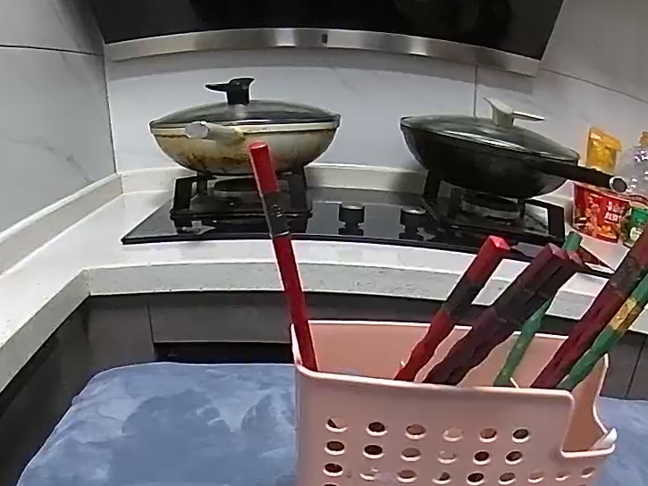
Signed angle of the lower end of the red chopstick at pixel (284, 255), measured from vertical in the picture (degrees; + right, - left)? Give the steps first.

Ends: lower (311, 371); upper (255, 140)
Result: 14

